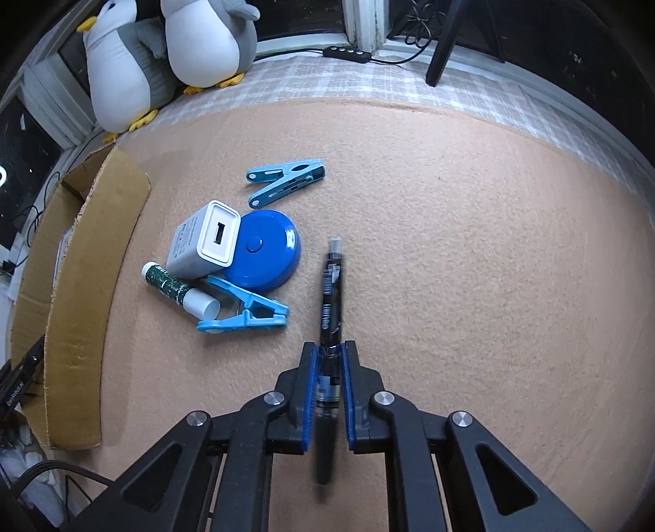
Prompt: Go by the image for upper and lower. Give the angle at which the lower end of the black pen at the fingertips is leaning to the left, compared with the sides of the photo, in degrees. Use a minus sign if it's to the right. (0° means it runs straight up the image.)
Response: 3

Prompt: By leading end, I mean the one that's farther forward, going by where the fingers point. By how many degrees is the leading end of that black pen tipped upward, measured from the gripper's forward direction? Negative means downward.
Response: 59

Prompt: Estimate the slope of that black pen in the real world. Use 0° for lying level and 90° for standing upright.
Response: 2°

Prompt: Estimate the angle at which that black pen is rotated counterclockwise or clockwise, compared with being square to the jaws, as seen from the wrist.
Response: CW by 3°

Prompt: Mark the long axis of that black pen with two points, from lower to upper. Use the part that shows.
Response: 322,485 and 335,236

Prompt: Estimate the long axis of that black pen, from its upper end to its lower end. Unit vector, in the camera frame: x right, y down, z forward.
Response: x=-0.05, y=0.94, z=-0.34

